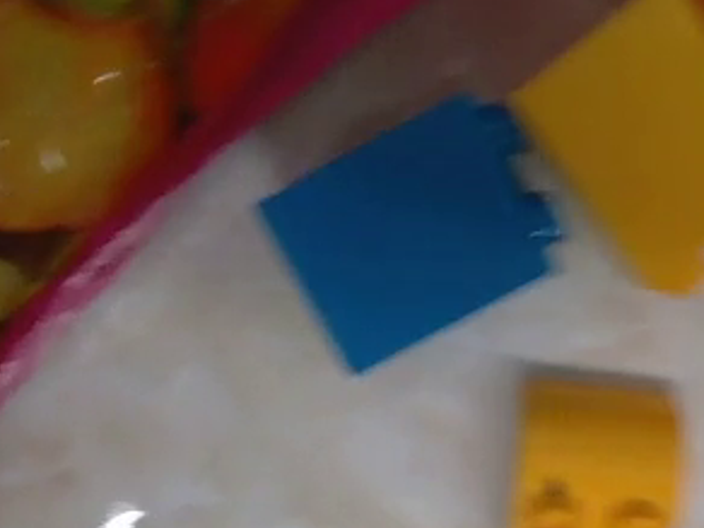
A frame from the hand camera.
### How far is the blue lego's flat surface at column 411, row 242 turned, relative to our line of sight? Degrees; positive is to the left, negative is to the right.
1

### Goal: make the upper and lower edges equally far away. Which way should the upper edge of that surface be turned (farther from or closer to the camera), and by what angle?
Turn it 2 degrees farther from the camera.

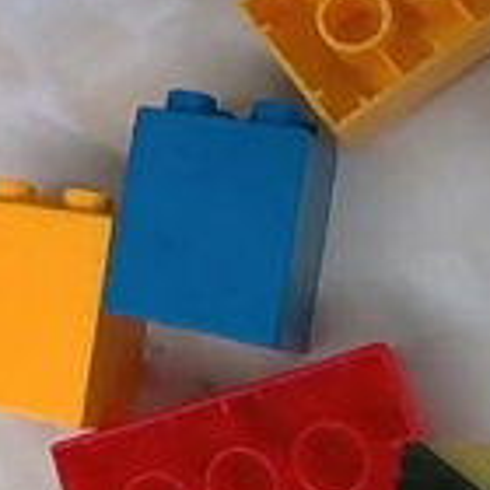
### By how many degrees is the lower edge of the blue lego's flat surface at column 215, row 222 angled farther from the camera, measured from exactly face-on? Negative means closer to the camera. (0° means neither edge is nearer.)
-7

